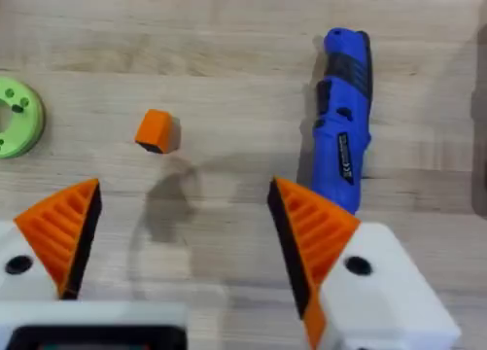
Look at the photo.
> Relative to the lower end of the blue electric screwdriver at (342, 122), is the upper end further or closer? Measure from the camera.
Further
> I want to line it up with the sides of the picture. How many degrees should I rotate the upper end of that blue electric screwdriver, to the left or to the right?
Turn it 7° left
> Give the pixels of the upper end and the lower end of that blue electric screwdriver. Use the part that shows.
(353, 27) and (332, 211)
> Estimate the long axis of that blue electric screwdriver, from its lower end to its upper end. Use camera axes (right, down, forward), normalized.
x=0.14, y=-0.98, z=0.12
